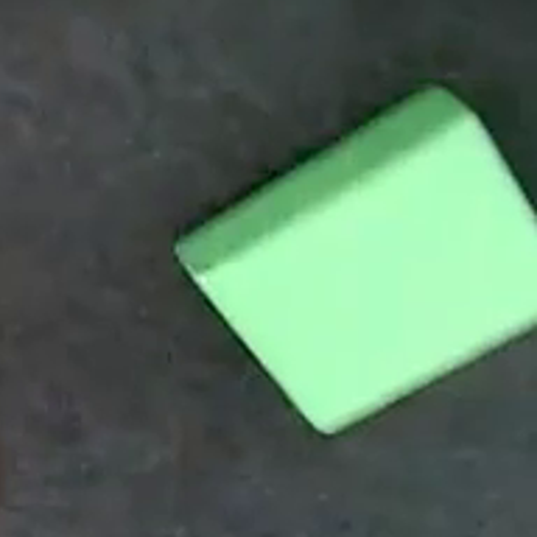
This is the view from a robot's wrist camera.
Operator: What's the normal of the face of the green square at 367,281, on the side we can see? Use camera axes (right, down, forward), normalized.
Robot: [0.35, 0.54, -0.77]
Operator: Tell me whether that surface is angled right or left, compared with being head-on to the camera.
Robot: Right.
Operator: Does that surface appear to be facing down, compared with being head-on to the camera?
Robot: Yes.
